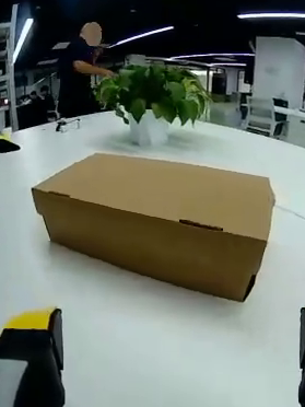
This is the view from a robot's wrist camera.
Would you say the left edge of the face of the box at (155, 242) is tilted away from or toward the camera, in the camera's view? Away.
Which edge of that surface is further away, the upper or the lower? Lower.
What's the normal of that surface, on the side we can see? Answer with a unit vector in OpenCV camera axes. [-0.44, 0.47, -0.77]
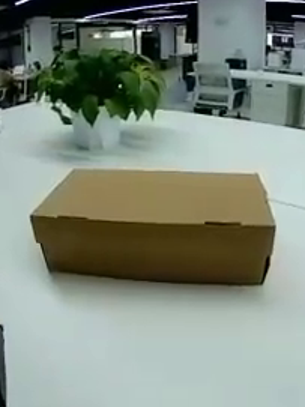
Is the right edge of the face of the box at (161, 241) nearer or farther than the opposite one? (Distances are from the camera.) Nearer.
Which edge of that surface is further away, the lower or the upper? Lower.
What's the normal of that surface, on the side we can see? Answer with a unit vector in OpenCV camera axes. [-0.17, 0.48, -0.86]
